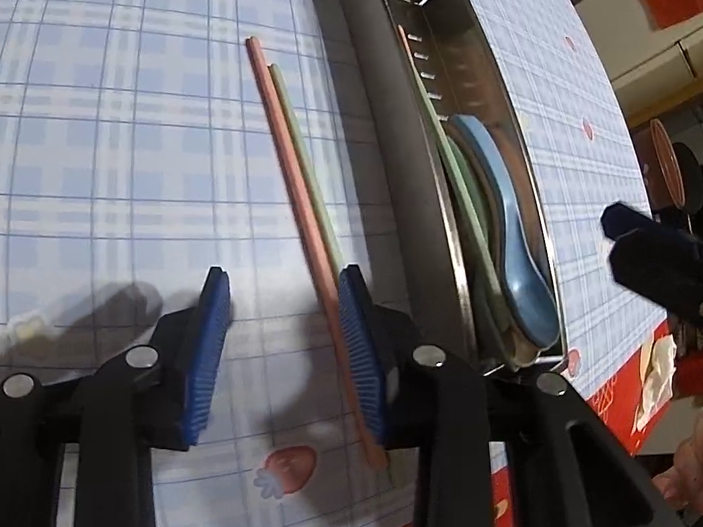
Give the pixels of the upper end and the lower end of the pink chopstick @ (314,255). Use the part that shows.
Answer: (253,36) and (373,472)
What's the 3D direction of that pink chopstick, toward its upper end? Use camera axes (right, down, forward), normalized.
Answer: [-0.27, -0.96, -0.03]
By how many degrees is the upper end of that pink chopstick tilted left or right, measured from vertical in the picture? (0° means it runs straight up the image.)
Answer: 15° left
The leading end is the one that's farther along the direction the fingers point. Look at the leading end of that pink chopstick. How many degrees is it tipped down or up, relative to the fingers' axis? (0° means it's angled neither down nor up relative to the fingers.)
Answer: 62° up
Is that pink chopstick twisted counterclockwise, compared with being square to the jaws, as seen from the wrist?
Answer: yes
